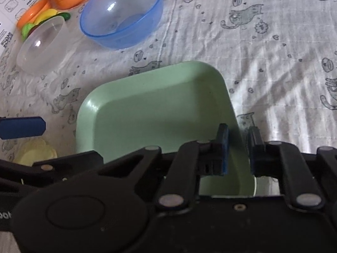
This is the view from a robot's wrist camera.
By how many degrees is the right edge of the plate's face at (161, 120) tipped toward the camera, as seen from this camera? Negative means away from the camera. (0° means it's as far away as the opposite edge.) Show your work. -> Normal (right, down, forward): [-0.35, -0.37, -0.86]
Result: 24
